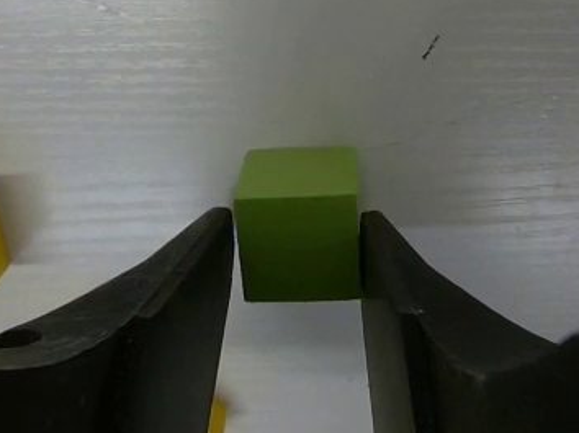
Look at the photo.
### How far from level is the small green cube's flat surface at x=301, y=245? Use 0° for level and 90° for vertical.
4 degrees

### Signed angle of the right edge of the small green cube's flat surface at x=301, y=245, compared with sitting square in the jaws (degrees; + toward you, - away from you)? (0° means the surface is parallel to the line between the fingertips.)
-3

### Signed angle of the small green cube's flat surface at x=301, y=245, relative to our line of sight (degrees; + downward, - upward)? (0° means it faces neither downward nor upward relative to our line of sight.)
30

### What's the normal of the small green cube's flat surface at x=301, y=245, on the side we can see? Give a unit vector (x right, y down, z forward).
x=-0.01, y=0.46, z=-0.89

